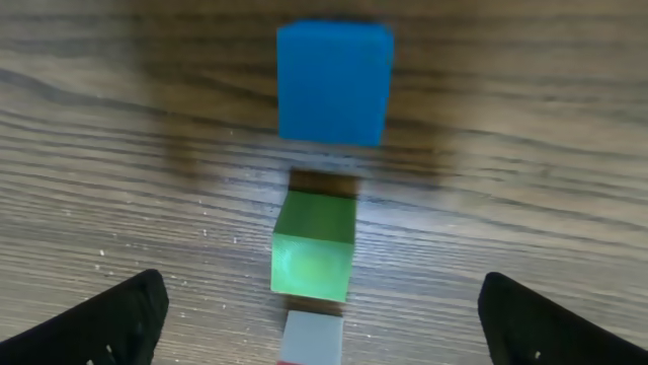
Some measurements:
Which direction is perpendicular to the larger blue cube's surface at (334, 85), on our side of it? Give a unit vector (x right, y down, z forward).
(-0.13, 0.46, -0.88)
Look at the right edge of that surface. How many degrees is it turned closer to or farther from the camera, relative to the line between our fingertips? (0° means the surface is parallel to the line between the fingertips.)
closer by 7 deg
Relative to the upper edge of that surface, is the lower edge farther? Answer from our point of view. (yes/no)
yes
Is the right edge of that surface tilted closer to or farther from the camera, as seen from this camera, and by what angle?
closer by 6 deg
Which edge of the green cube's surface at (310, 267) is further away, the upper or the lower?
lower
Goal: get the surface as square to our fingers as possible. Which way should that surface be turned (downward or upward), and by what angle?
turn it down by 4 deg
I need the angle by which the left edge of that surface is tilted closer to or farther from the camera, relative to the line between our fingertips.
farther by 5 deg
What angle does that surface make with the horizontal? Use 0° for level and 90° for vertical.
5 deg
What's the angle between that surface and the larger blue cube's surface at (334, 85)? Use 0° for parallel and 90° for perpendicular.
5 deg
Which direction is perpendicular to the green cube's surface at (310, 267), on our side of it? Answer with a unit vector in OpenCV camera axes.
(-0.10, 0.39, -0.91)
